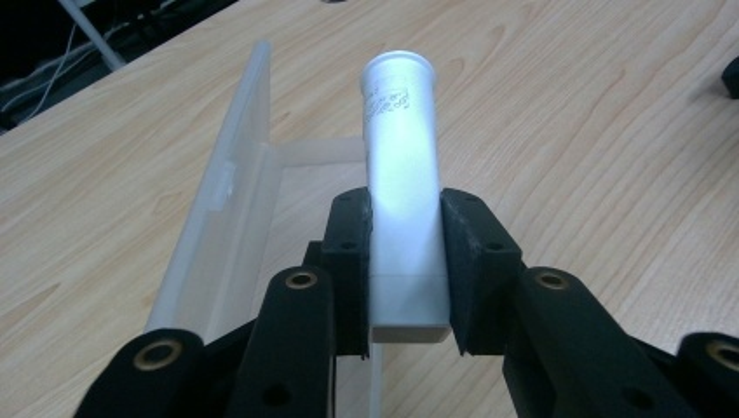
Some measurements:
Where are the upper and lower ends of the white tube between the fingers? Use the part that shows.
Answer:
393,51 and 415,342
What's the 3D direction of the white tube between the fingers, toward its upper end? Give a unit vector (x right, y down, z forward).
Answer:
[-0.02, -0.89, 0.46]
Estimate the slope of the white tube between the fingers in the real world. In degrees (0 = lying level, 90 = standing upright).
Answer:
7 degrees
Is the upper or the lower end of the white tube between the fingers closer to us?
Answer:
lower
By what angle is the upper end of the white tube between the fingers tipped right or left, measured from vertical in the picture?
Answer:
left by 4 degrees
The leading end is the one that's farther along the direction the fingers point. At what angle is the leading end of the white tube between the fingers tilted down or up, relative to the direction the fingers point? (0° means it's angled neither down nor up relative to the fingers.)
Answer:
up by 45 degrees
